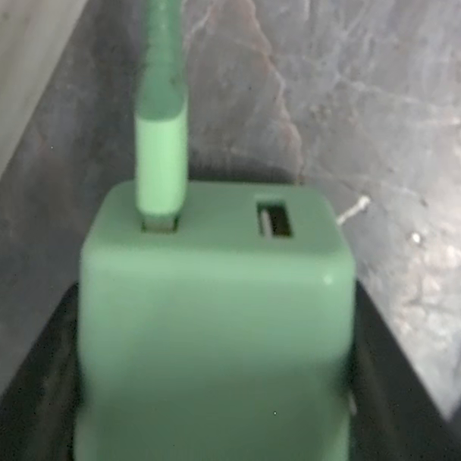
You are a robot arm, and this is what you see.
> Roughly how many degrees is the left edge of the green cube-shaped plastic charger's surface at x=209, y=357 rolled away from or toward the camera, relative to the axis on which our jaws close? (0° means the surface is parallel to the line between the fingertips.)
away from the camera by 1°
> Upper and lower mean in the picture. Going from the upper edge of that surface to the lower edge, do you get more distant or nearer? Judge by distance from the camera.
more distant
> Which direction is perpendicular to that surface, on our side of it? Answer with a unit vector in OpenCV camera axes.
x=0.02, y=0.43, z=-0.90
